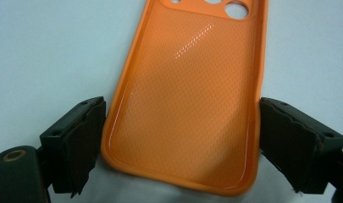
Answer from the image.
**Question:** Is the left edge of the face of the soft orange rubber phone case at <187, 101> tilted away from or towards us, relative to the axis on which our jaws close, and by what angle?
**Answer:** 2° away.

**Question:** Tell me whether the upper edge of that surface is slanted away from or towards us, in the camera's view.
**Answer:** Away.

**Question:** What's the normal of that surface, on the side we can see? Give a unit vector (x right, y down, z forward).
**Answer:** [0.01, -0.29, -0.96]

